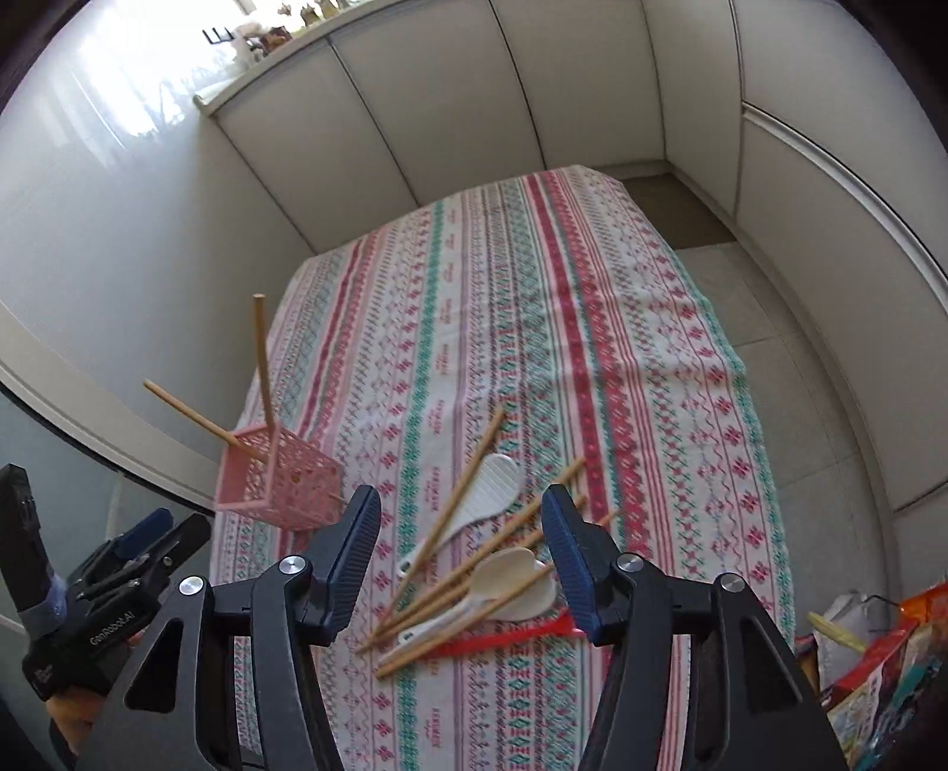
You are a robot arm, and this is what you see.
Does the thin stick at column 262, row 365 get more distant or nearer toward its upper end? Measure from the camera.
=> nearer
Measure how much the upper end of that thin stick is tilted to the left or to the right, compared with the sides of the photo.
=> left by 6°
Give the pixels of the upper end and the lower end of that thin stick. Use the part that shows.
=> column 258, row 293 and column 272, row 436
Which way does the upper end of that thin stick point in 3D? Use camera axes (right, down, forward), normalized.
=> x=0.18, y=-0.86, z=-0.48
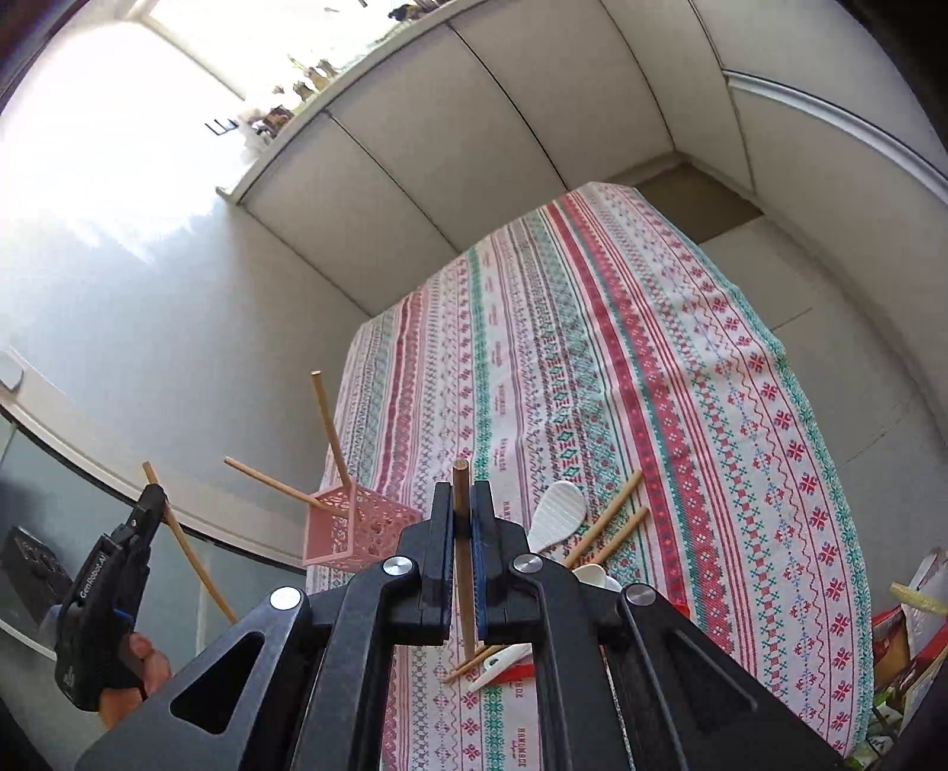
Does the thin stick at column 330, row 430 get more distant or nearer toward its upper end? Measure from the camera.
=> nearer
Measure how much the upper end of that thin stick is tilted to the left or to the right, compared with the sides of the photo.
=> left by 16°
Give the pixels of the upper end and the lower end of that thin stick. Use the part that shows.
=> column 315, row 371 and column 348, row 489
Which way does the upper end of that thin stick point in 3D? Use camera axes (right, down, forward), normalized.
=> x=-0.08, y=-0.92, z=-0.38
